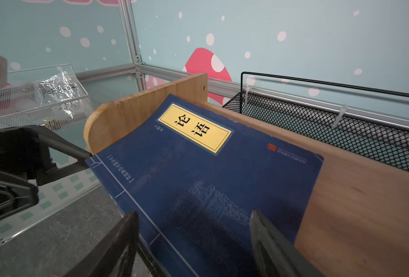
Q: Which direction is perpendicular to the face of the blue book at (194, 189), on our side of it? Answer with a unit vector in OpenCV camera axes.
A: [-0.08, -0.71, -0.70]
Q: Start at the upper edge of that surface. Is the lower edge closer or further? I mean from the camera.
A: closer
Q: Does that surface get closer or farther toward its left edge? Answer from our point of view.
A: farther
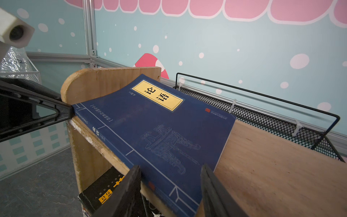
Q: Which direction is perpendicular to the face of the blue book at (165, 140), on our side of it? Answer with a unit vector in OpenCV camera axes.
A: [0.11, -0.83, -0.55]
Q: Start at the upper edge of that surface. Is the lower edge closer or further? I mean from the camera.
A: closer
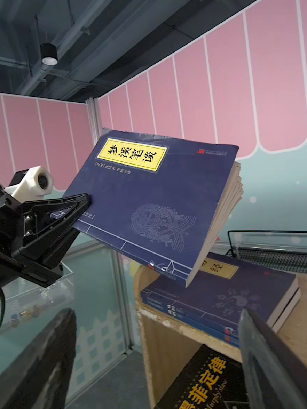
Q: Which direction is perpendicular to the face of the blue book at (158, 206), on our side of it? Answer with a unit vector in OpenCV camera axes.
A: [-0.36, -0.49, -0.79]
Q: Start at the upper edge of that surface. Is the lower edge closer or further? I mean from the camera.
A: closer
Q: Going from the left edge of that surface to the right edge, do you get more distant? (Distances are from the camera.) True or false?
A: false
